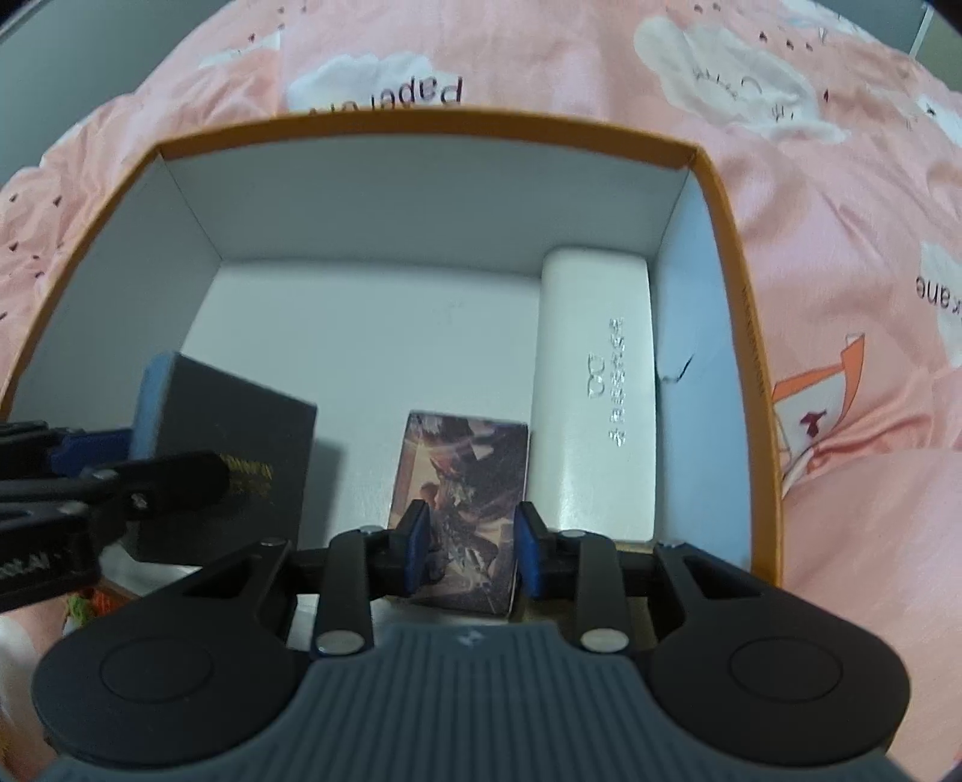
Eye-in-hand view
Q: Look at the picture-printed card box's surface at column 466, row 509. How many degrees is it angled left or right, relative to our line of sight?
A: Left by 4 deg.
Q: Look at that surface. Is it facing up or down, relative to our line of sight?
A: Up.
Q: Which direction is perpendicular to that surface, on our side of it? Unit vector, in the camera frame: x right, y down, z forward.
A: [-0.04, -0.41, -0.91]
